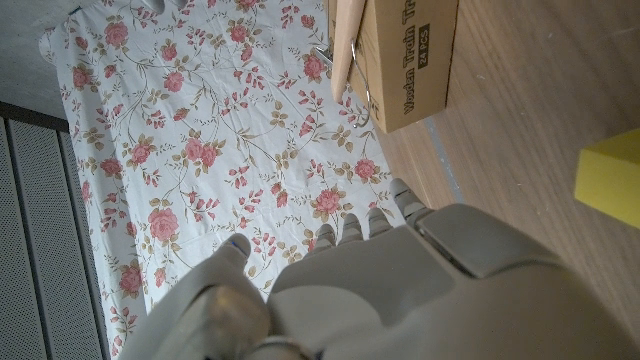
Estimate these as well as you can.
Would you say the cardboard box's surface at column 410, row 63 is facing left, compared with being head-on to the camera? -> No
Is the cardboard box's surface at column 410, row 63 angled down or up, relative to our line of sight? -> Down
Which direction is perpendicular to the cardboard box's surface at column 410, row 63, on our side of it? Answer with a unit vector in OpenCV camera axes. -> [0.22, 0.65, -0.73]
